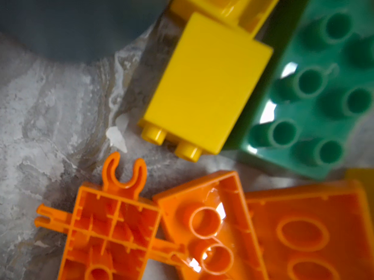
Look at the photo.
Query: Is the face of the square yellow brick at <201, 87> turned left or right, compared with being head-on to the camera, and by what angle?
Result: 26 degrees right
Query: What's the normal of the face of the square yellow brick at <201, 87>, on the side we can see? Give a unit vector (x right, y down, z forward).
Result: (0.39, -0.05, -0.92)
